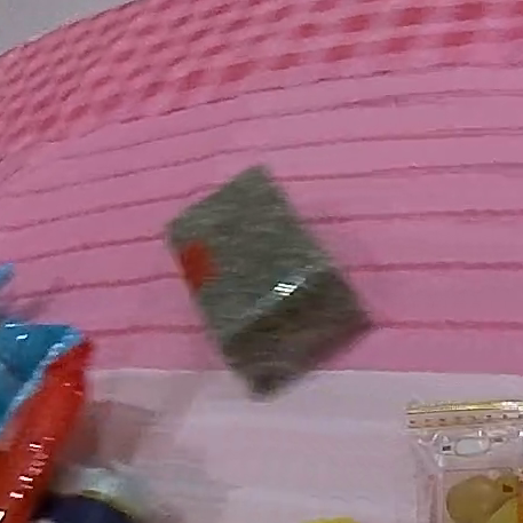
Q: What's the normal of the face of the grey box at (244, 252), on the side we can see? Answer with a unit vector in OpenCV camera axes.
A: (-0.42, -0.63, -0.65)
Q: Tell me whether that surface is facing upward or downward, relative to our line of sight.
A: up
